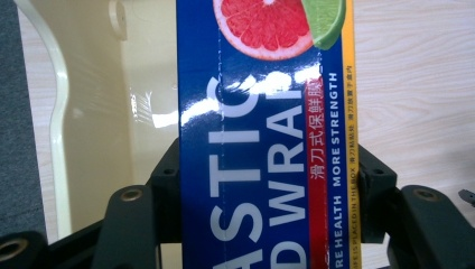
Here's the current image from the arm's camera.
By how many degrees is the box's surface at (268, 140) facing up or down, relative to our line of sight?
Down by 2°.
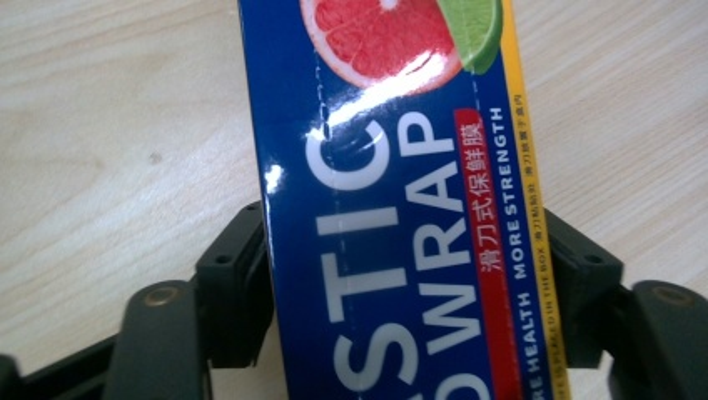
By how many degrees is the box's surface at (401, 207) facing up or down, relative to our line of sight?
Up by 4°.
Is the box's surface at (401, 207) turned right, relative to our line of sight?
Yes.
